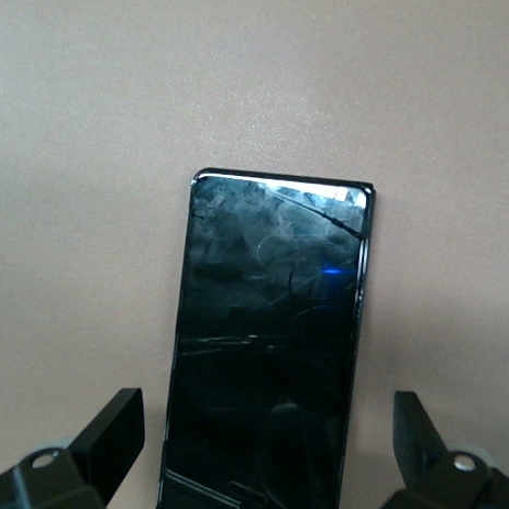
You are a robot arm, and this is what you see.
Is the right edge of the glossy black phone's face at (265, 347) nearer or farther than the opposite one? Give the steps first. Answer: Normal (right, down, forward): [-0.22, 0.02, -0.98]
Result: nearer
